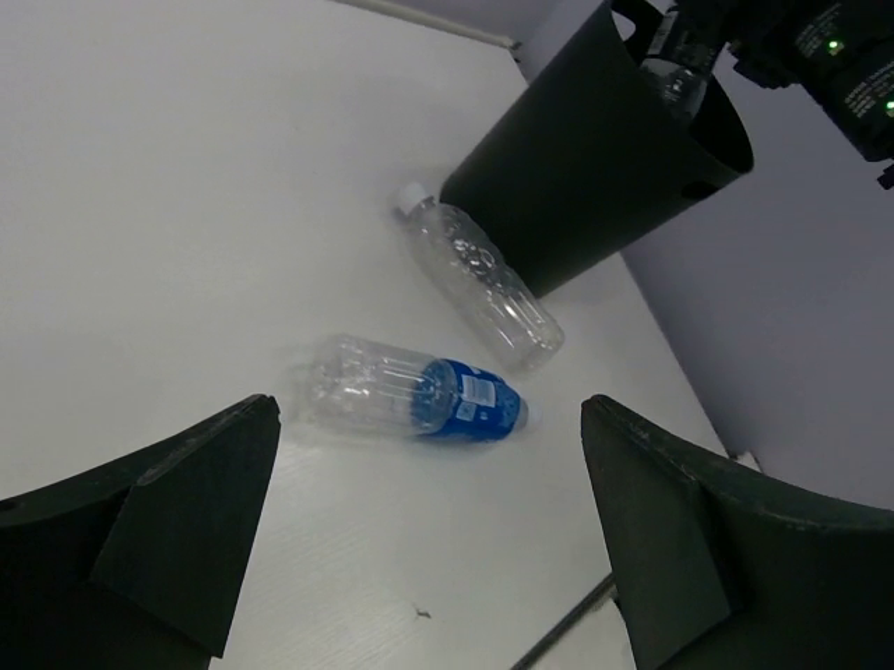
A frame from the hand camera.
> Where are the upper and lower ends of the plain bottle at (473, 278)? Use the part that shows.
(401, 191) and (543, 363)
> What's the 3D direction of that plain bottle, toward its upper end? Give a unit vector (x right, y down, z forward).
x=-0.63, y=-0.77, z=0.07
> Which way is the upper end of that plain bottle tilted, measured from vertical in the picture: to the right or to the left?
Left
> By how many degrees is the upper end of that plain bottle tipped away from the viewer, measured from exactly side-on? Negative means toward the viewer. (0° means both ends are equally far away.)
7
